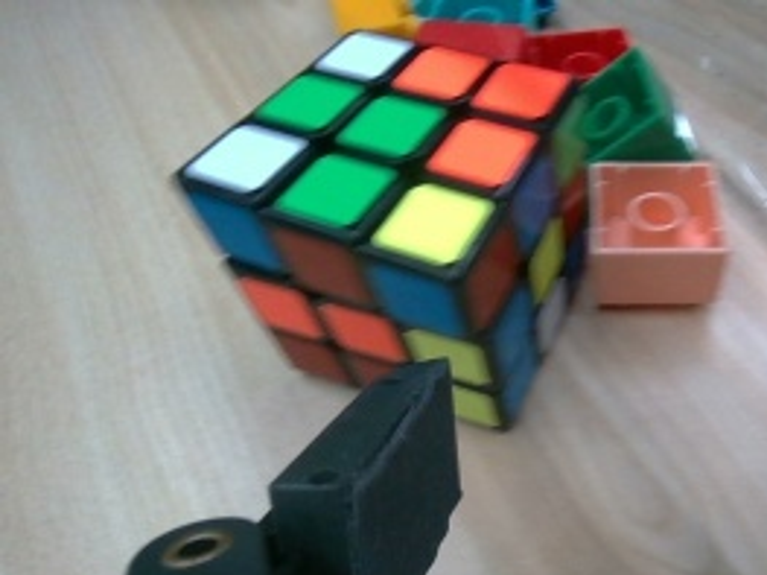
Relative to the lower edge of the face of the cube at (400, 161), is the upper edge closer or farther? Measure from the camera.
Farther.
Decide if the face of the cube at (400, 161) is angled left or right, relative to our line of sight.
Left.
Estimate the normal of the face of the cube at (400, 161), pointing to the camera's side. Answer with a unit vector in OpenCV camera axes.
(-0.25, -0.60, -0.76)
